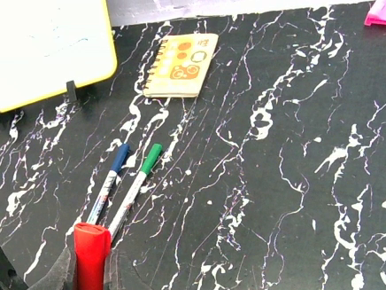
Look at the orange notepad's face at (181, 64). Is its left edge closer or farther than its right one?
farther
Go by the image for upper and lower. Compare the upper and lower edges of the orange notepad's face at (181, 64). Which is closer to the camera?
the lower edge
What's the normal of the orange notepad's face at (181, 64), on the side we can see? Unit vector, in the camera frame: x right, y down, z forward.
(-0.21, -0.56, -0.80)
